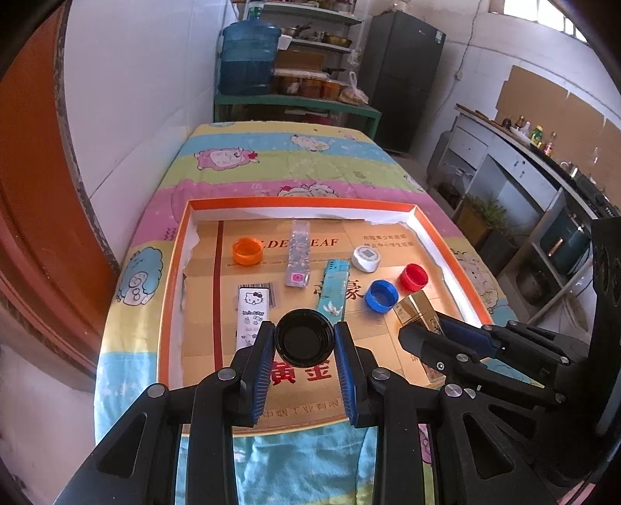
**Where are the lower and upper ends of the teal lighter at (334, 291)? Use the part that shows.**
(329, 324) and (338, 259)

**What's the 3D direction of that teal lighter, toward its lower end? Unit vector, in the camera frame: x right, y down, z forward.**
(-0.16, 0.71, -0.69)

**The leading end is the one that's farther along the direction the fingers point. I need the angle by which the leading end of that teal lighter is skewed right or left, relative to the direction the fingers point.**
right by 12 degrees

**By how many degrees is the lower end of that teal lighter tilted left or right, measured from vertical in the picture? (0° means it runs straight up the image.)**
left by 7 degrees

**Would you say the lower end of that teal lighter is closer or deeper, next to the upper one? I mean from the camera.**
closer

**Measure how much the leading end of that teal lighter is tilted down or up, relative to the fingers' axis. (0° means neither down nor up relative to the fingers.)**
up by 34 degrees

